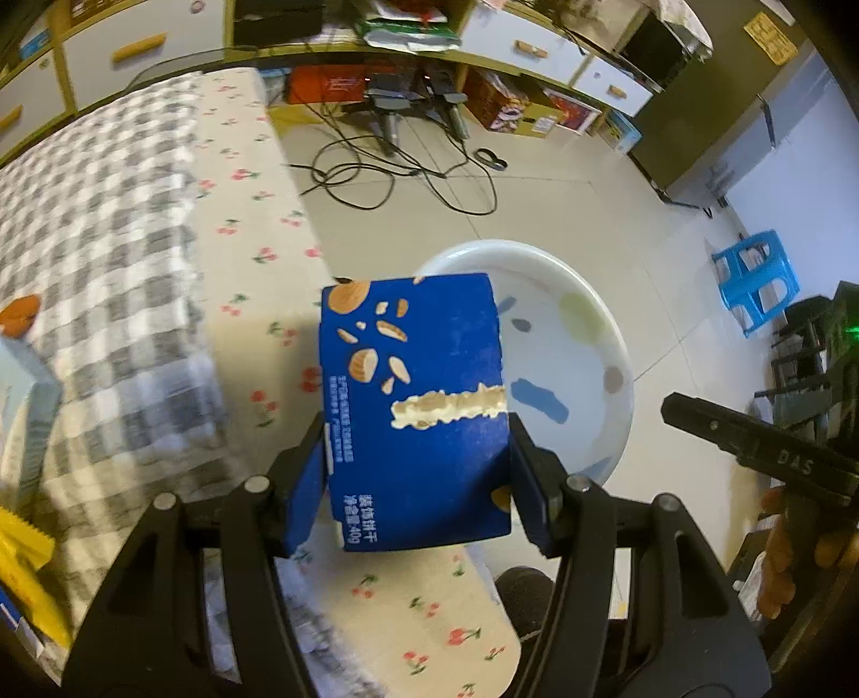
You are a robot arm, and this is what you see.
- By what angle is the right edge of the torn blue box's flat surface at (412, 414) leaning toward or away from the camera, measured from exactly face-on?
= away by 3°
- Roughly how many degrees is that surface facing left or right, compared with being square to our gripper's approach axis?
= right by 3°
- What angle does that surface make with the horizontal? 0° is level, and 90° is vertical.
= 20°
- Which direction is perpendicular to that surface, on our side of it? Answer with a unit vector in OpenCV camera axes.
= x=0.10, y=-0.20, z=-0.98
